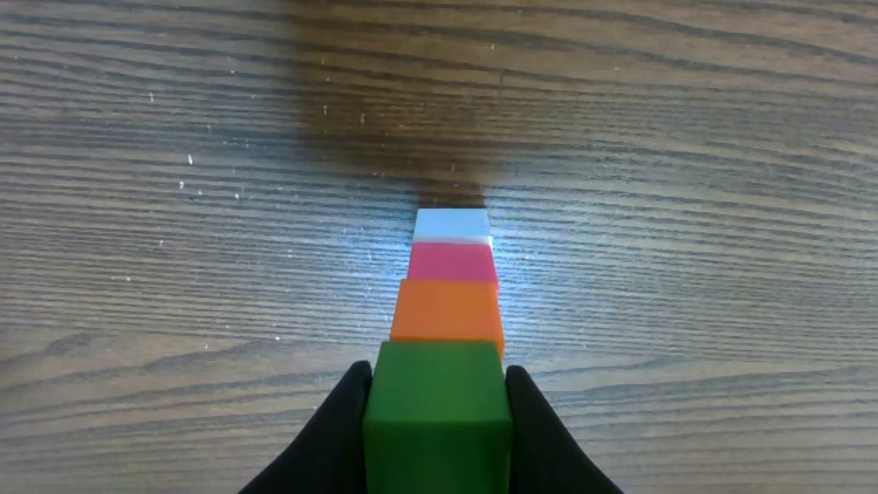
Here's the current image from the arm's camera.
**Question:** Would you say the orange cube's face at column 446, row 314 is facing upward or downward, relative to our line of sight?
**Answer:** Upward

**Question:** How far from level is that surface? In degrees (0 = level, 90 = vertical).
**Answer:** 87 deg

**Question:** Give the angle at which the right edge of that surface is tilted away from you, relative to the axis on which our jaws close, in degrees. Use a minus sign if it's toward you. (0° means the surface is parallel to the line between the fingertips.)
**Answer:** -1

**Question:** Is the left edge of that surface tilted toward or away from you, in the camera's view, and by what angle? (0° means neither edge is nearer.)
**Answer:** Toward me by 1 deg

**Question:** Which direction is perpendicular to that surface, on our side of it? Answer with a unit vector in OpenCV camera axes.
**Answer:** [0.01, -0.89, -0.46]

